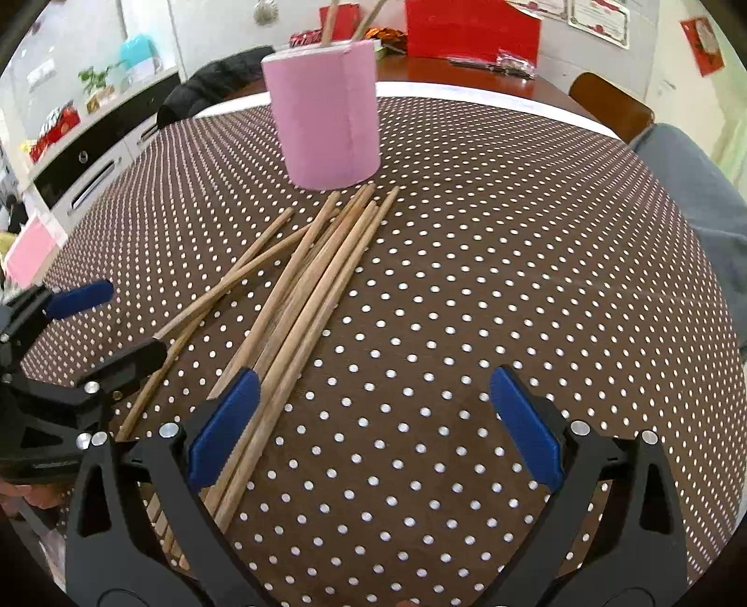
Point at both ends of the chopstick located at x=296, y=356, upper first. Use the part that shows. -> x=389, y=183 and x=217, y=529
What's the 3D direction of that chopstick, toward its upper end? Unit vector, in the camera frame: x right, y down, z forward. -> x=0.34, y=-0.80, z=0.49
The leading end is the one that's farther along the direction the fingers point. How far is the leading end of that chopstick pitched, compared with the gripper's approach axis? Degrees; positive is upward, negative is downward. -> 40
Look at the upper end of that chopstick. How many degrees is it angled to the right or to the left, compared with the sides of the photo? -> Right by 26 degrees.
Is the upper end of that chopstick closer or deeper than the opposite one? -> Deeper.
